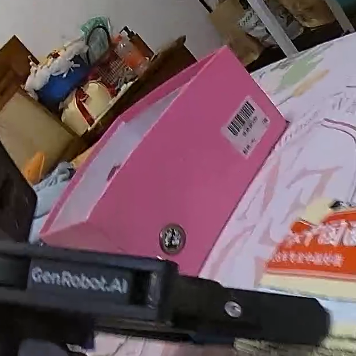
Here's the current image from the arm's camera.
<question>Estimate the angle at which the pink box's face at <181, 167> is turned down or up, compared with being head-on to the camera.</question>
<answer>Up by 8 degrees</answer>
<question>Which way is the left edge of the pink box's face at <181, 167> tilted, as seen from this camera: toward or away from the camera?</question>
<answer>Toward</answer>
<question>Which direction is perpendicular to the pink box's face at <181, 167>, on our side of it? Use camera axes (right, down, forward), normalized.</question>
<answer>[0.46, -0.11, -0.88]</answer>
